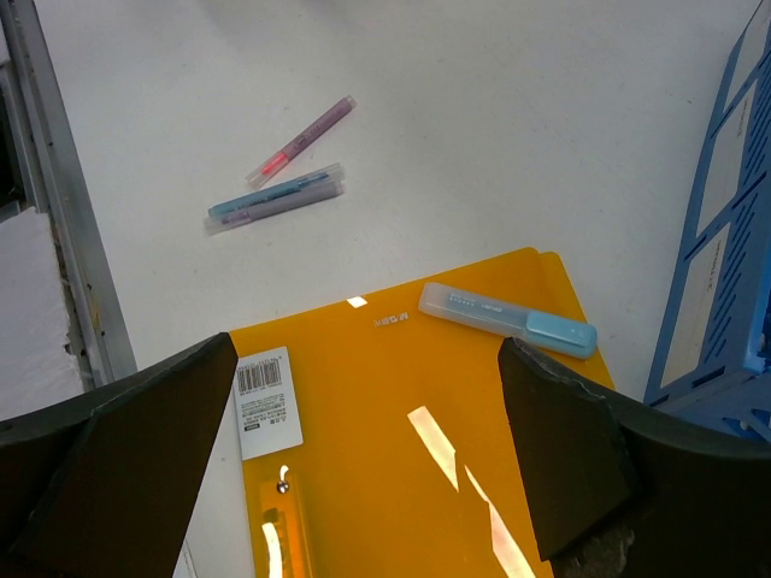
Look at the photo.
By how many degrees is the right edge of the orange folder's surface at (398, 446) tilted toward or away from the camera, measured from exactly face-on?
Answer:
5 degrees toward
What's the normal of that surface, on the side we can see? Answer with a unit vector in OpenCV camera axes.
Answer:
(-0.11, -0.41, -0.90)
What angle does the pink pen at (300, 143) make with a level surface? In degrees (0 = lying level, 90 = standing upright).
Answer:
0 degrees
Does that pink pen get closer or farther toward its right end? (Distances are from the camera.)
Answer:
farther
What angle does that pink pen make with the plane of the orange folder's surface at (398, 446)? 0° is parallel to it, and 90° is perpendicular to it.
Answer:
3 degrees
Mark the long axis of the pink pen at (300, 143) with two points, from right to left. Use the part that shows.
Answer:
(352, 99) and (249, 186)
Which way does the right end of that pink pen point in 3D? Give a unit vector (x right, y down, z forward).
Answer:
(0.71, -0.68, 0.17)
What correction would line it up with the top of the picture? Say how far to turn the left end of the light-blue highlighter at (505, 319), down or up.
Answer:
turn it 16 degrees down
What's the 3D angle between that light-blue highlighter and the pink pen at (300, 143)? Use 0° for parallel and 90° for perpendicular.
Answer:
65 degrees
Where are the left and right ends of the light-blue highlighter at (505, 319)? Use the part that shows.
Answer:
(421, 295) and (596, 345)
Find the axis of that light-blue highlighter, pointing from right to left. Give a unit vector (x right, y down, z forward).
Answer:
(-0.91, -0.27, 0.31)
